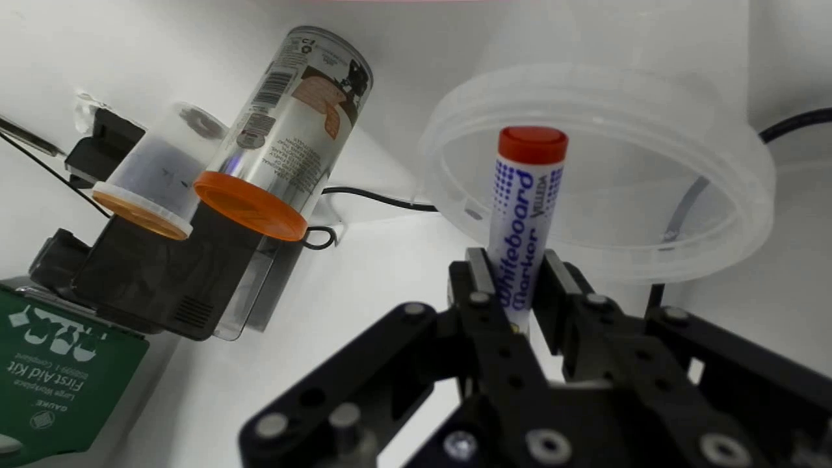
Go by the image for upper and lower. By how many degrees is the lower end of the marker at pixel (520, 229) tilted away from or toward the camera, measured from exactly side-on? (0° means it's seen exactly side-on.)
Away by 37°
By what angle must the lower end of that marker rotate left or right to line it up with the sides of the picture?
Turn it right by 7°
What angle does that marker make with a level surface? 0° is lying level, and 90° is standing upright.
30°
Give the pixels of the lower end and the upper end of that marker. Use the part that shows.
(507, 331) and (532, 126)
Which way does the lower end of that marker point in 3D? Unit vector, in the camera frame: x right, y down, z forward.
x=0.04, y=0.81, z=0.58
